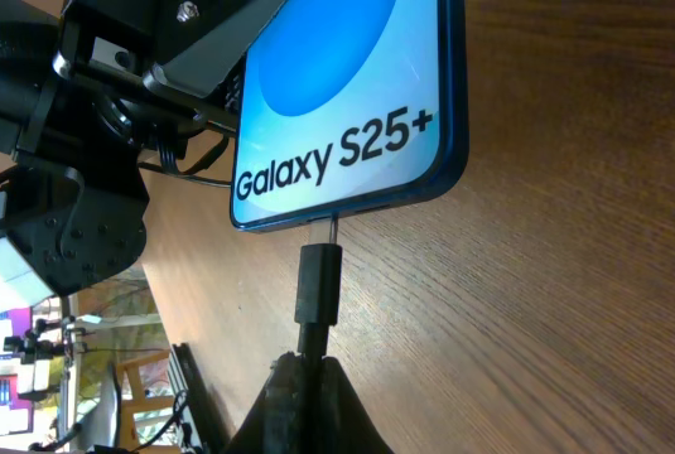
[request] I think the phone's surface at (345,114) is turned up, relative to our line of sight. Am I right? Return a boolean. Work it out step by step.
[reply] Normal (right, down, forward): [-0.69, -0.16, -0.70]
Result: true
